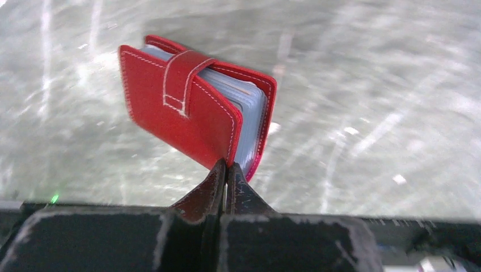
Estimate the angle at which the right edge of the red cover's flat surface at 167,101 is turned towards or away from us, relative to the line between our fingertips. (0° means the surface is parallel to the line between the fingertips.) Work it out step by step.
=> Normal (right, down, forward): (-0.53, 0.49, -0.70)
Line between the fingertips: (1.00, 0.01, 0.00)
Result: 31° towards
